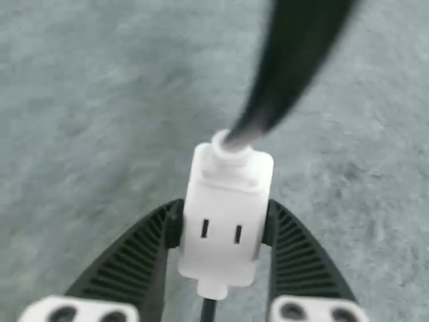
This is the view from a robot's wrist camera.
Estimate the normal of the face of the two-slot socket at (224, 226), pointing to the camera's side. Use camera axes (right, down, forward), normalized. x=-0.14, y=0.00, z=-0.99
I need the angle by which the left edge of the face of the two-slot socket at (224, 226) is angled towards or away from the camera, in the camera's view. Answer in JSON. {"direction": "away", "degrees": 6}
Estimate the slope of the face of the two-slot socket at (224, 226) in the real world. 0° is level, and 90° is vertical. 26°
